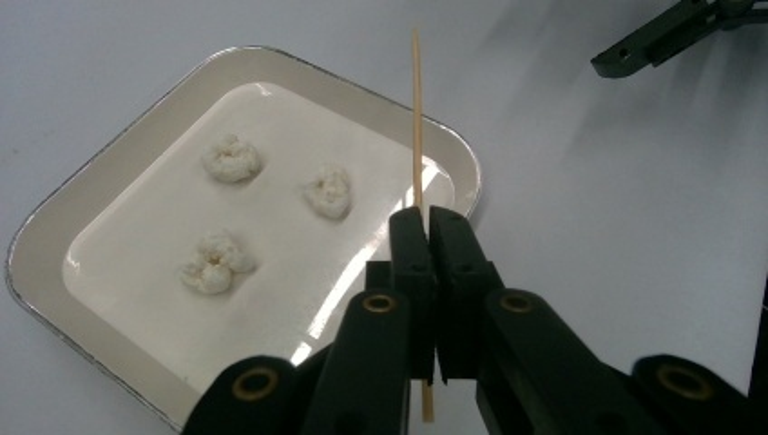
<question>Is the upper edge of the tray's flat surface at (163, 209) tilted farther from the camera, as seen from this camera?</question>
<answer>Yes</answer>
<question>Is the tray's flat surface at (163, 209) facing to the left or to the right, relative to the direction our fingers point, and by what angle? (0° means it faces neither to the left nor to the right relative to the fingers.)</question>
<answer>0 degrees</answer>
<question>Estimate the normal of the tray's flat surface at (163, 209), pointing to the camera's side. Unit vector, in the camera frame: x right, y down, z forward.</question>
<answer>[0.00, -0.45, -0.90]</answer>
